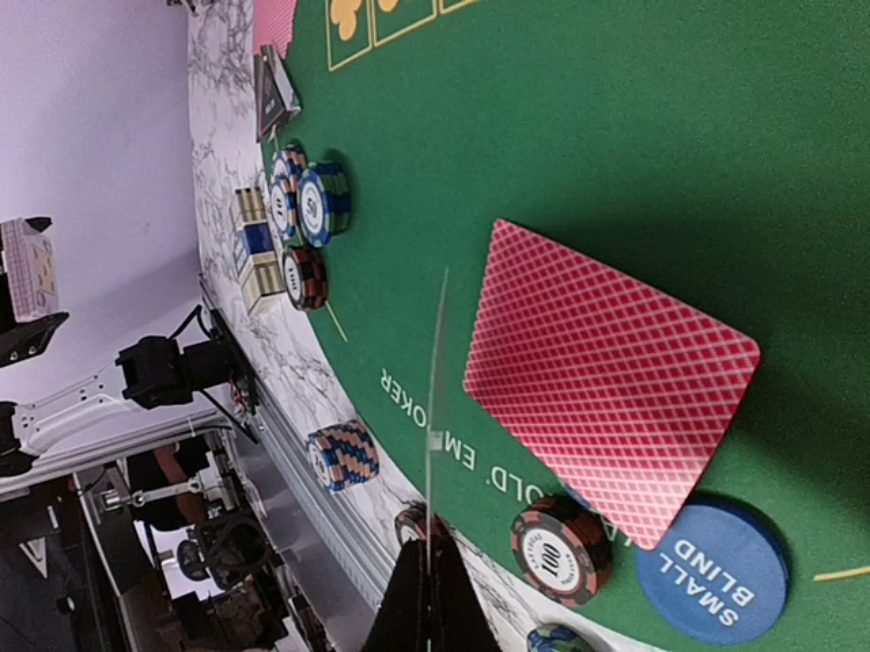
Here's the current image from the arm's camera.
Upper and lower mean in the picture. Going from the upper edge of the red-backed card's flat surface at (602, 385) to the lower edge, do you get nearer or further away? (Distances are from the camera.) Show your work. Normal (right, down, forward): (-0.83, 0.16, -0.54)
Result: further away
